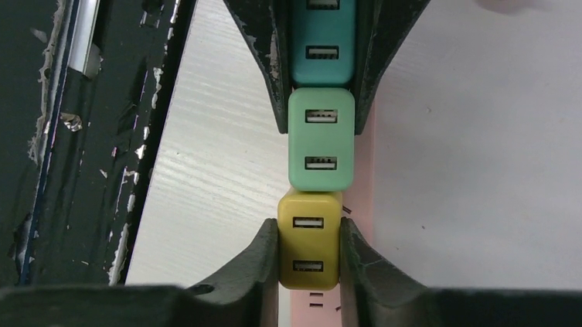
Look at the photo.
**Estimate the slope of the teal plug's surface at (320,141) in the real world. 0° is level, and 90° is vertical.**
2 deg

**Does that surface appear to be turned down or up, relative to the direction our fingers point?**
up

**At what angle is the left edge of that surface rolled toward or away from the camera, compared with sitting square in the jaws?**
away by 1 deg

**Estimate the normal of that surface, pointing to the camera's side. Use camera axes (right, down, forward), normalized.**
[-0.09, 0.06, -0.99]

